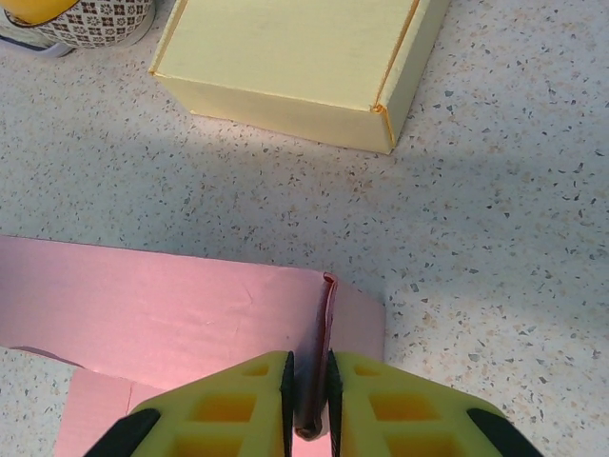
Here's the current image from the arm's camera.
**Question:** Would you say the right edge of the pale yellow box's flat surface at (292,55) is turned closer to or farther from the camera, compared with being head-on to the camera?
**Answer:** Closer

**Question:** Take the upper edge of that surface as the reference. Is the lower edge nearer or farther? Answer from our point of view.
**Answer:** Nearer

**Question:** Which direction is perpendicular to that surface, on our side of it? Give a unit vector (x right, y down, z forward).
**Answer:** (-0.36, -0.22, -0.91)

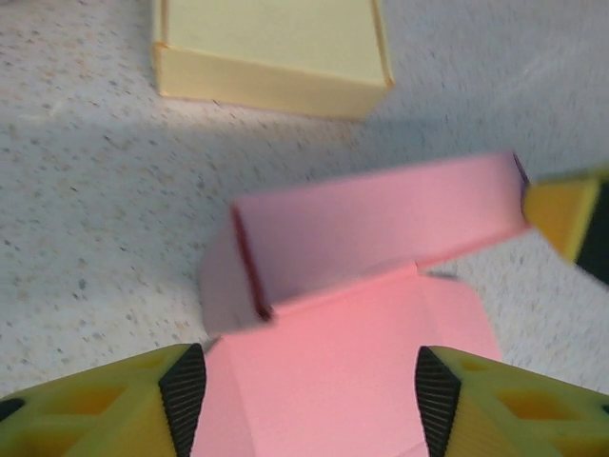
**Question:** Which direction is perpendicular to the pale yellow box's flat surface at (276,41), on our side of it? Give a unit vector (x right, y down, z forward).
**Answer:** (0.34, -0.26, -0.90)

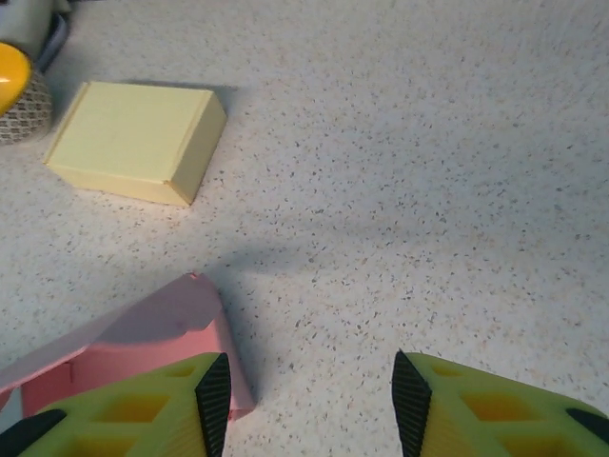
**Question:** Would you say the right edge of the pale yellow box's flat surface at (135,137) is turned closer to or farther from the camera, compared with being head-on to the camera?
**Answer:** Closer

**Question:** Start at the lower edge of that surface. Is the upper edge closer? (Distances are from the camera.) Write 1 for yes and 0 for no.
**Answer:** 0

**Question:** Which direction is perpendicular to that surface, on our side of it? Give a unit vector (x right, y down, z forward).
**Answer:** (-0.21, -0.37, -0.91)

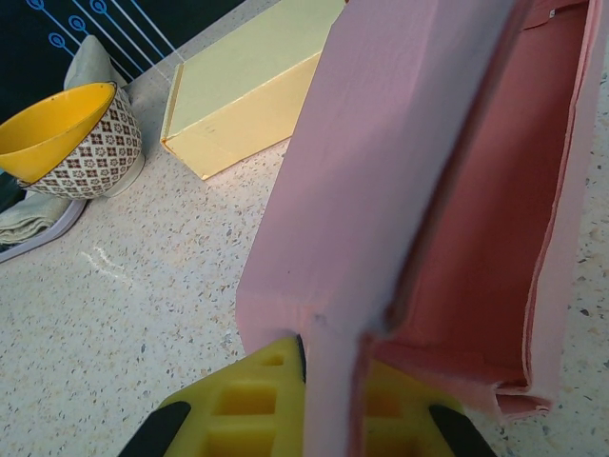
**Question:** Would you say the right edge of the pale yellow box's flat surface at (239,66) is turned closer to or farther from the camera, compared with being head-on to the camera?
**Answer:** Closer

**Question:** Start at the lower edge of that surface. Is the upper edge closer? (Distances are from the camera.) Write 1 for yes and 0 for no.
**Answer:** 0

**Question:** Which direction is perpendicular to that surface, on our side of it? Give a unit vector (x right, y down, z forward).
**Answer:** (-0.47, -0.49, -0.73)

